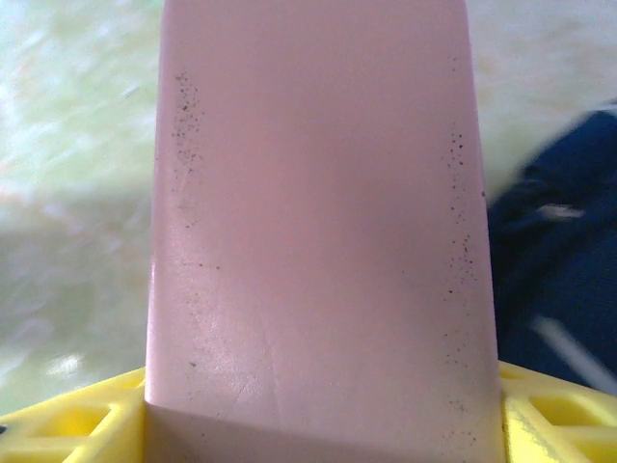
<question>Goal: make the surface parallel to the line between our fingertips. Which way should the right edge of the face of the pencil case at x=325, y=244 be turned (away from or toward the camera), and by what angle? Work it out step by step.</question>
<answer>Normal (right, down, forward): x=0.00, y=-0.12, z=-0.99
Line between the fingertips: x=1.00, y=-0.03, z=-0.02
Result: Turn it 1 degree toward the camera</answer>
